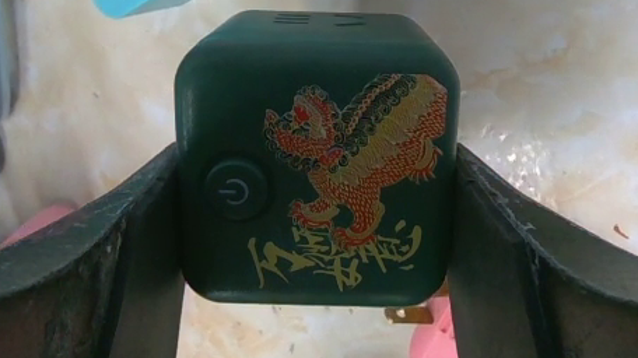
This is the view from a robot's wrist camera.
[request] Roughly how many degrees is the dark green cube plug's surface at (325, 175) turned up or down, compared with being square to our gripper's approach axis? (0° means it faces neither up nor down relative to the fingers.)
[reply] Up by 38°.
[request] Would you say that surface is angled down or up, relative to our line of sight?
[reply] Down.
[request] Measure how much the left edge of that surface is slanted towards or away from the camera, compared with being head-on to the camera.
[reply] Away by 2°.
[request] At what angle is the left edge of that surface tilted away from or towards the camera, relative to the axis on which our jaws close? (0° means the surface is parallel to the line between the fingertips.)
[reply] Away by 1°.
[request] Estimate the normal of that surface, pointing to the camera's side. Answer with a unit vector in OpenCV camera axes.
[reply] (-0.04, 0.36, -0.93)
